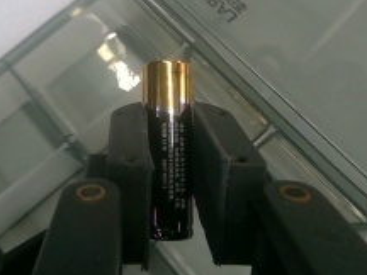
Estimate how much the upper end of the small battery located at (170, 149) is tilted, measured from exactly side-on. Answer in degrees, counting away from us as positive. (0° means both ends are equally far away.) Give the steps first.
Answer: Ends: upper (168, 61); lower (173, 240)
Axis, lower to upper (right, down, forward): (-0.03, -1.00, 0.08)
Result: 3
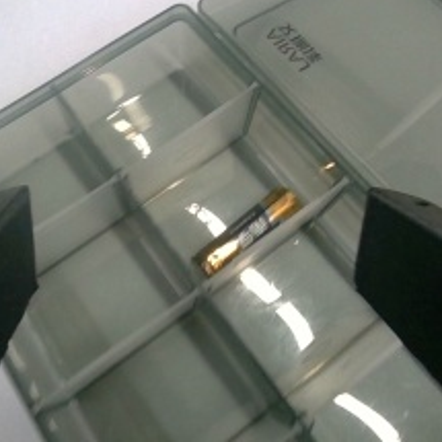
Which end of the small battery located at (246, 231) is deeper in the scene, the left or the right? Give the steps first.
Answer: Ends: left (200, 268); right (293, 193)
Axis, right to left (right, down, forward): (-0.74, 0.58, -0.34)
Result: the right end
